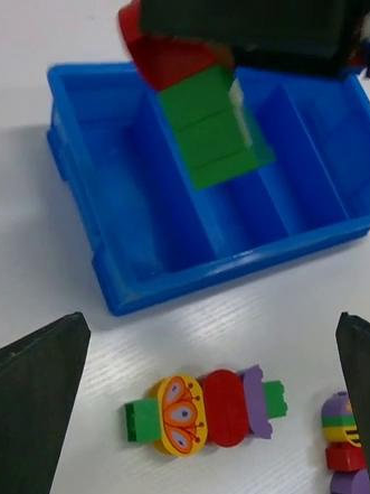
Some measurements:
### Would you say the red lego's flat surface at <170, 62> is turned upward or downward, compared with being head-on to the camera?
downward

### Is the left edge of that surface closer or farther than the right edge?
farther

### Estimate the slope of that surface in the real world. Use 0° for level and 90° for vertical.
70°

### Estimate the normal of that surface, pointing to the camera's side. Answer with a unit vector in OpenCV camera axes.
x=-0.14, y=0.67, z=-0.73

